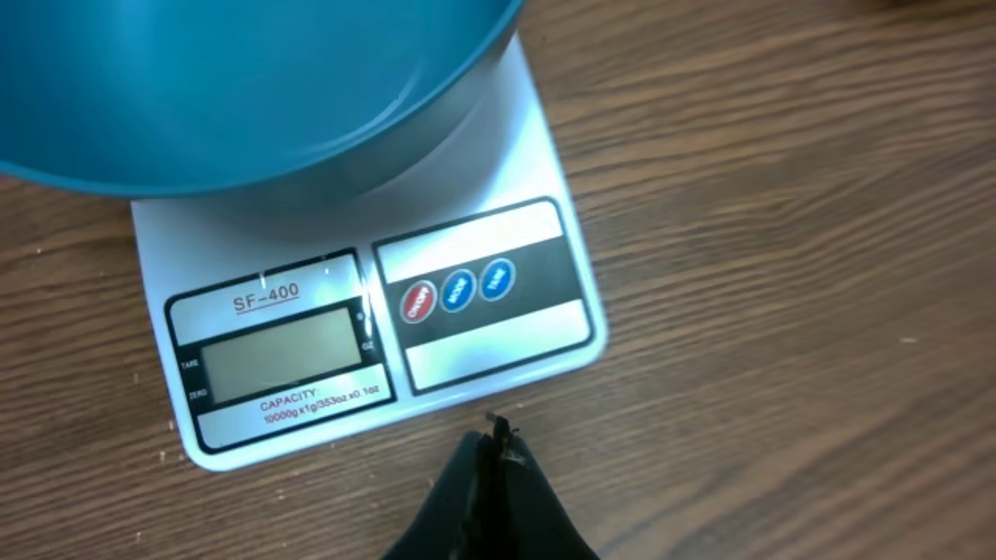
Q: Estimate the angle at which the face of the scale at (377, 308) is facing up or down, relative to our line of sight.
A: up by 2 deg
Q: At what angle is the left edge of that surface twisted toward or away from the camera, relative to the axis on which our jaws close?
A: toward the camera by 3 deg
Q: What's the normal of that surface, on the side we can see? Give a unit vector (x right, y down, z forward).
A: (0.06, -0.09, -0.99)
